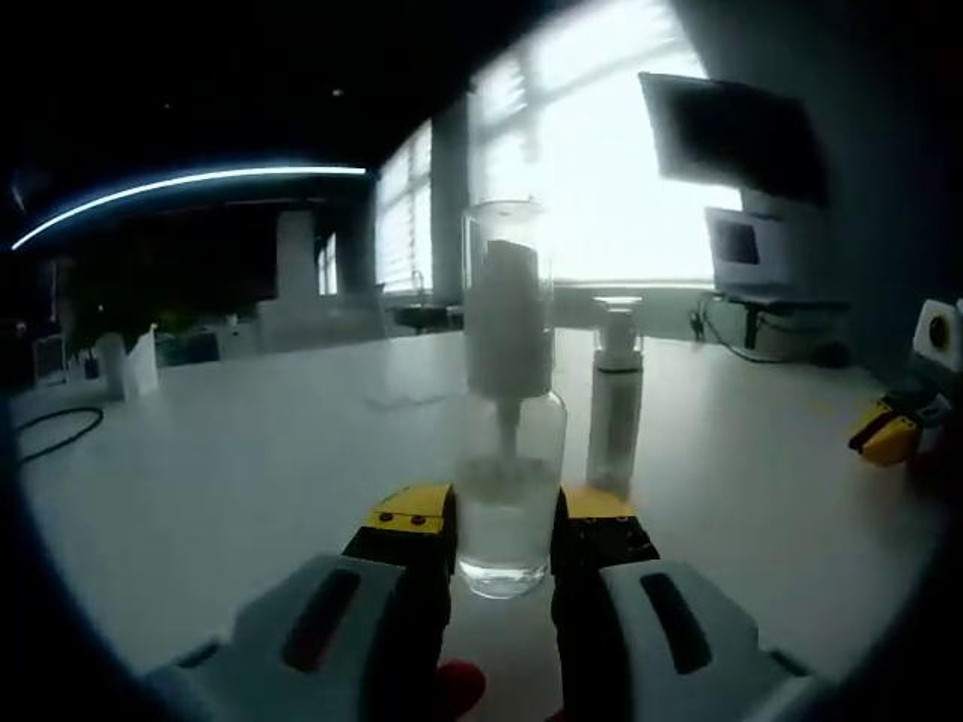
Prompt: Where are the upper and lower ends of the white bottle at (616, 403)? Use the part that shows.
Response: (617, 309) and (608, 497)

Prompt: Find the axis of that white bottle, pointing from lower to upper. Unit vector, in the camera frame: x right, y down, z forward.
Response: (-0.06, -0.98, -0.17)

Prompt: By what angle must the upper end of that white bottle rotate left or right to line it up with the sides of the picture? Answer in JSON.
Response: {"turn": "left", "degrees": 3}

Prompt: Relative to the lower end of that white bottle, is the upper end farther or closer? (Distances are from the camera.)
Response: Closer

